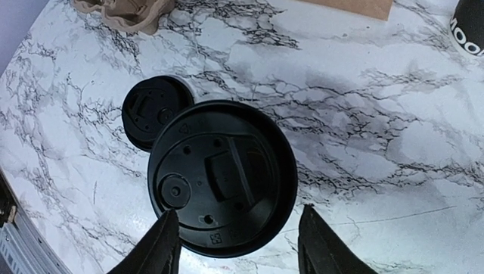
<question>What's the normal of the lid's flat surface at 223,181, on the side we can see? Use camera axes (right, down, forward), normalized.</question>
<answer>[-0.19, 0.02, -0.98]</answer>
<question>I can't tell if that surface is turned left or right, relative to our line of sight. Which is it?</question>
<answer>left</answer>
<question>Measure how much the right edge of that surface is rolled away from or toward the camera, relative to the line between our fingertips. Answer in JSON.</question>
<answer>{"direction": "toward", "degrees": 12}</answer>
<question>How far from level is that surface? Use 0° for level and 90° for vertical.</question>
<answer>13°</answer>
